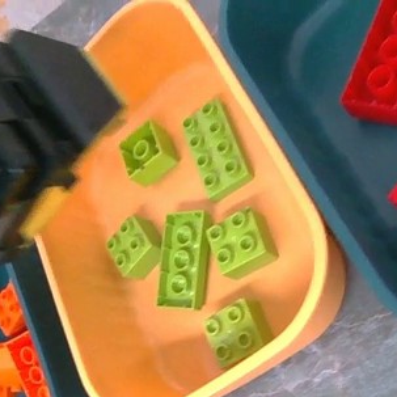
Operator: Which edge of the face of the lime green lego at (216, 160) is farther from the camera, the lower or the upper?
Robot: the upper edge
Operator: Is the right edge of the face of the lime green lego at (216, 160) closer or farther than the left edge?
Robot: closer
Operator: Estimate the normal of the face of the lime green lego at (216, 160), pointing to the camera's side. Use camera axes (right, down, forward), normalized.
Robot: [-0.58, -0.29, -0.76]
